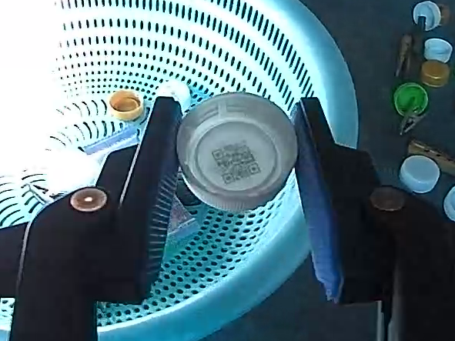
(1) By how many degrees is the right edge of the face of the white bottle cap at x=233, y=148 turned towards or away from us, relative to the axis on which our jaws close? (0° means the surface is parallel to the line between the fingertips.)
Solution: Towards by 2°.
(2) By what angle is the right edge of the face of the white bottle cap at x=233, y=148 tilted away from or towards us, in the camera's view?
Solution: Towards by 2°.
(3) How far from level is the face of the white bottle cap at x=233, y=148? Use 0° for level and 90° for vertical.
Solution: 25°.
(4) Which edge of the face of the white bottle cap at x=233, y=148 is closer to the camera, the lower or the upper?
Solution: Lower.
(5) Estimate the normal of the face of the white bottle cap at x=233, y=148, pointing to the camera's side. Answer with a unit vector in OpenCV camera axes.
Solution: (-0.04, -0.17, -0.98)
